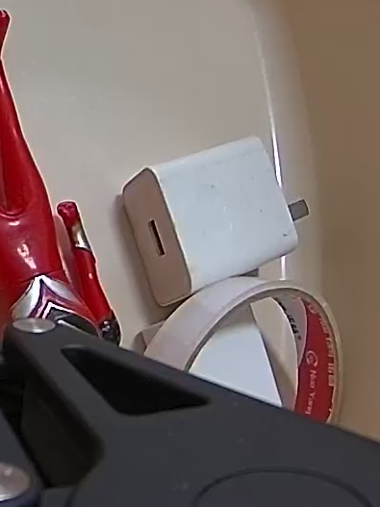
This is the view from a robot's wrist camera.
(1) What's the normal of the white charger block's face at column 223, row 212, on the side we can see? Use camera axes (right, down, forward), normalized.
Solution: [0.48, -0.25, -0.84]
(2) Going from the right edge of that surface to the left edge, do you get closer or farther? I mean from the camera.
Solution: closer
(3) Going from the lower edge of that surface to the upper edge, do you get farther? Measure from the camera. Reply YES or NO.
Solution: YES
